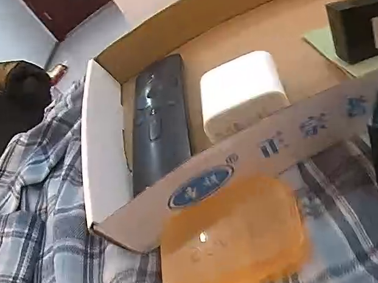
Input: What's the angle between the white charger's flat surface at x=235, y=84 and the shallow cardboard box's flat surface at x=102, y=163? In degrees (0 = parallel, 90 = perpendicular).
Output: 85°
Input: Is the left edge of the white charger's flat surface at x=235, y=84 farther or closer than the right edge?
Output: farther
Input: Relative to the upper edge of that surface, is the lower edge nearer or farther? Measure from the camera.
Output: nearer
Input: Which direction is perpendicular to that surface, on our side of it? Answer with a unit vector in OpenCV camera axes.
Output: [-0.49, -0.61, -0.62]
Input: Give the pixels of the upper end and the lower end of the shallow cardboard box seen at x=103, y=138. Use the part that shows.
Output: x=104, y=56 and x=111, y=221
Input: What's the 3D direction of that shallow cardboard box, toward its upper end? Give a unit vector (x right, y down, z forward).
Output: [-0.22, -0.59, 0.78]
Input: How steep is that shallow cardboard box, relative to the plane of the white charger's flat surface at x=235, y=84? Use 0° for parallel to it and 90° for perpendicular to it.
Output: 1°
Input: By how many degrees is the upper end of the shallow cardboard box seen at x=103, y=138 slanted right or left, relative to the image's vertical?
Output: left by 2°
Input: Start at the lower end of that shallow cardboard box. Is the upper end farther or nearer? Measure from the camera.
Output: farther
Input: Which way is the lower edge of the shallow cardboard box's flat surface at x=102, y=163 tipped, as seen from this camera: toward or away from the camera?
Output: toward
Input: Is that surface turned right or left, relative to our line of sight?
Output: right
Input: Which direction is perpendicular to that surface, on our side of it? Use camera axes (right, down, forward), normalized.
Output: [0.79, -0.58, -0.20]
